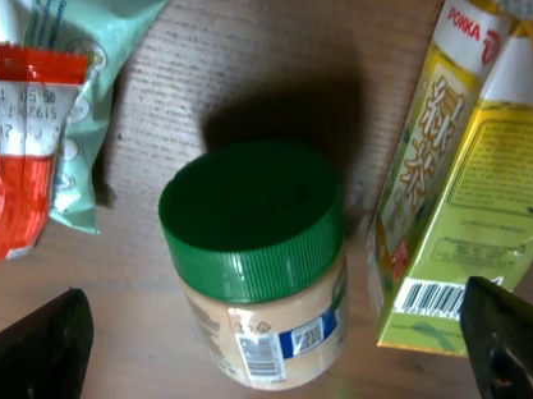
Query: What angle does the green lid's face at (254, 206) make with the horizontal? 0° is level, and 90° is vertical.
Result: 89 degrees
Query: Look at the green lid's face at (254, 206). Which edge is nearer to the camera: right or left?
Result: Right
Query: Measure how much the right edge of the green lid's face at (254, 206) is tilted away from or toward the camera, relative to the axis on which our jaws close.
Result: 7 degrees toward
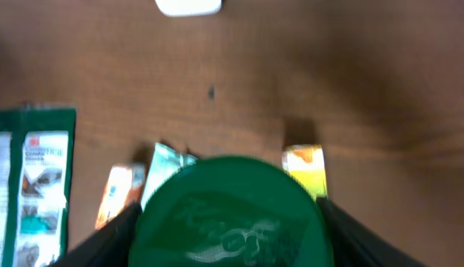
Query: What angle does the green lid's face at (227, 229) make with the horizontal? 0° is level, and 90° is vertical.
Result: 20 degrees
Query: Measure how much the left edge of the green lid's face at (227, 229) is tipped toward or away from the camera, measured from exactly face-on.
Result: 0 degrees
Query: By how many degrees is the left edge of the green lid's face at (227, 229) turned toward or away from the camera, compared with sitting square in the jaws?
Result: 0 degrees
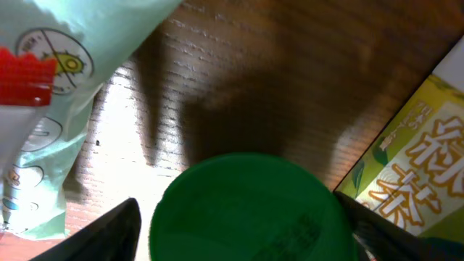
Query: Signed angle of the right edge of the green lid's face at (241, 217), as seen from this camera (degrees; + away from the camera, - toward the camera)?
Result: 3
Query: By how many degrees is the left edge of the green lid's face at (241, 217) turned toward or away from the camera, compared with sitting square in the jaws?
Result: 1 degree toward
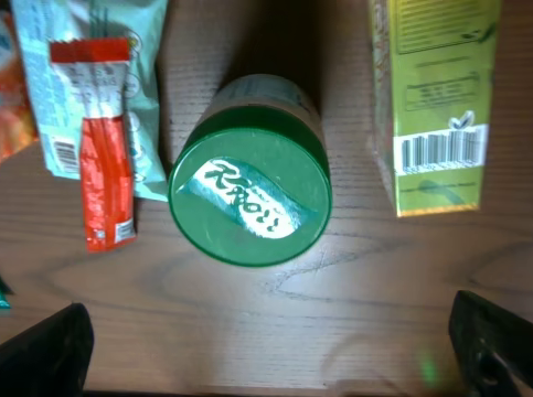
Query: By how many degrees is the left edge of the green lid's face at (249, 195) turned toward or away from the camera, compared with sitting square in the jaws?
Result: 3 degrees away
